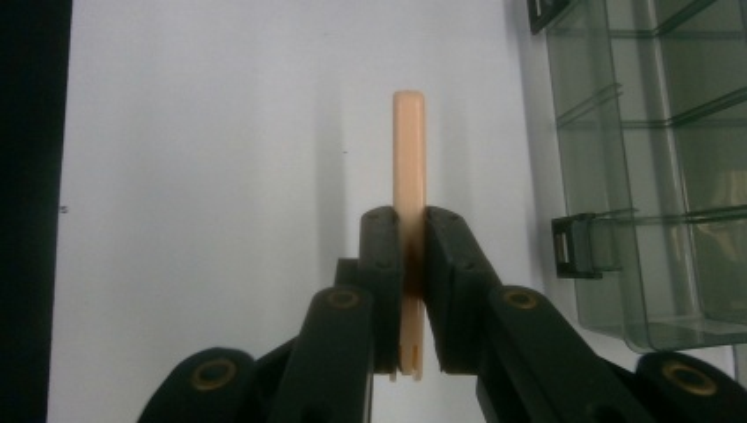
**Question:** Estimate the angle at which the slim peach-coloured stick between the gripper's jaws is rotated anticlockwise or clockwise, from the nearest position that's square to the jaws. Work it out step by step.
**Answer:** Ends: upper (408, 92); lower (416, 379)
Axis, lower to upper (right, down, forward): (-0.04, -0.99, -0.09)
Fingers: (-0.01, -0.31, 0.95)
Result: 3° anticlockwise

